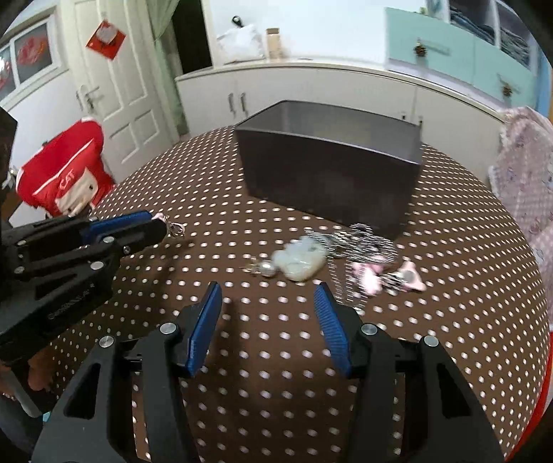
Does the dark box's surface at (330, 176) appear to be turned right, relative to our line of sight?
no

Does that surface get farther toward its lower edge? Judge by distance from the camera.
yes

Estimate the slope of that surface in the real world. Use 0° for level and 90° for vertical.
89 deg

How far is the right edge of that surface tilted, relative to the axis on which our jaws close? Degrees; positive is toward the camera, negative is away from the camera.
30

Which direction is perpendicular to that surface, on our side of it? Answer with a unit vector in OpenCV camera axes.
[-0.48, 0.67, -0.57]

